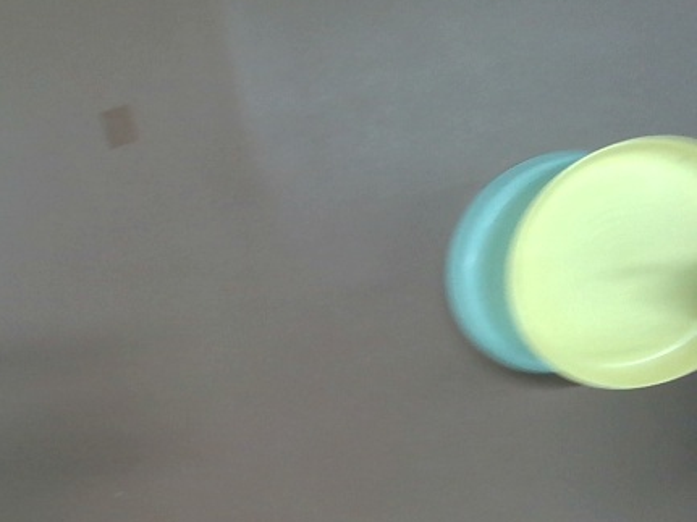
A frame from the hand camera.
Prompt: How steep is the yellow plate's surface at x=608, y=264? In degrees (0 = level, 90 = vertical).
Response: 1 deg.

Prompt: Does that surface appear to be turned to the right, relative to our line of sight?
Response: Yes.

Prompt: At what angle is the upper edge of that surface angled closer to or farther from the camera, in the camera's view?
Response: Closer by 7 deg.

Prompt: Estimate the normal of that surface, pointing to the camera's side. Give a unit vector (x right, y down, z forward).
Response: [0.21, 0.08, -0.98]

